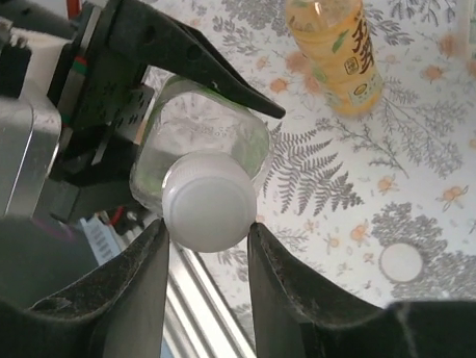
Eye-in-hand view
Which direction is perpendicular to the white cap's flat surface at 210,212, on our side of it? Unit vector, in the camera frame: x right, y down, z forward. (0.15, 0.30, -0.94)
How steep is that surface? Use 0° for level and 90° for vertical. 47°
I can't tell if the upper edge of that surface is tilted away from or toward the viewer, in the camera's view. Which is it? toward the viewer
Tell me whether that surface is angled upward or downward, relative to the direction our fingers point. upward
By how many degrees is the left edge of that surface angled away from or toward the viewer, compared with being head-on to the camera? 5° toward the viewer
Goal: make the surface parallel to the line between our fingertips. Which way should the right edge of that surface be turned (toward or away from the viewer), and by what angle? turn it 5° toward the viewer
